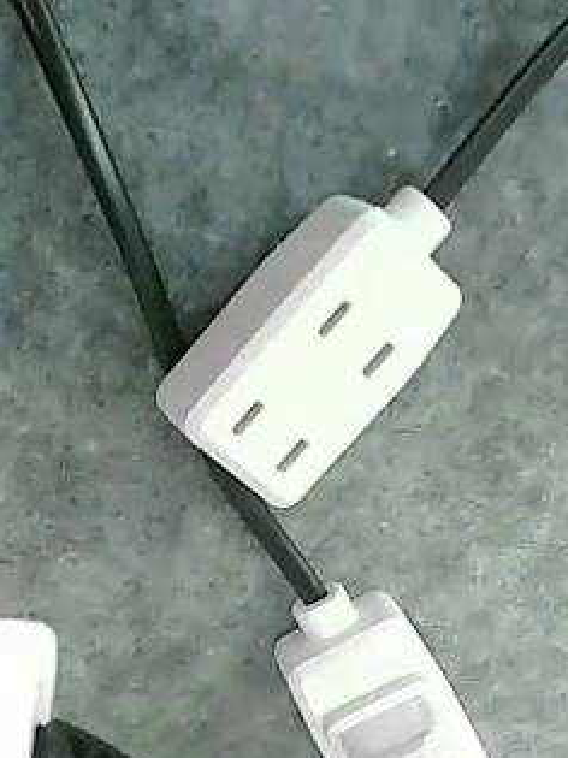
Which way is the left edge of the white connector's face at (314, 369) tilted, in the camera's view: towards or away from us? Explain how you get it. Normal (right, down, forward): x=0.40, y=0.26, z=-0.88
Result: towards
